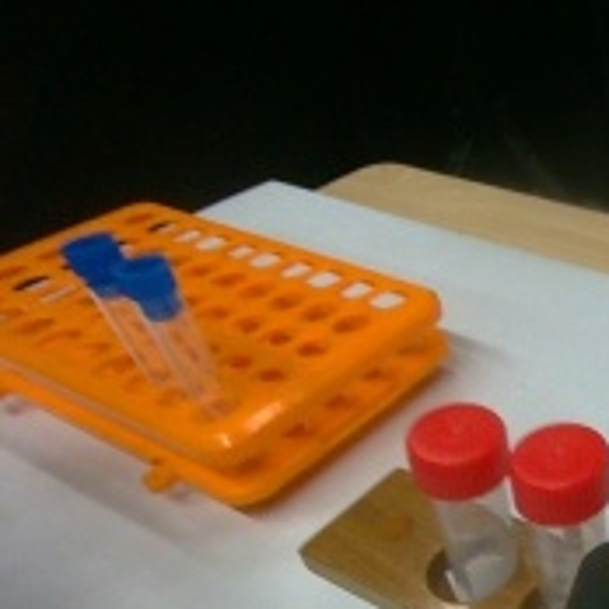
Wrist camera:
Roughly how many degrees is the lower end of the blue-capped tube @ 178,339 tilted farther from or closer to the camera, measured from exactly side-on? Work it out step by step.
Ends: lower 218,415; upper 135,258
Axis, upper to lower (right, down, forward): x=0.26, y=0.83, z=0.49
Result: farther by 29°
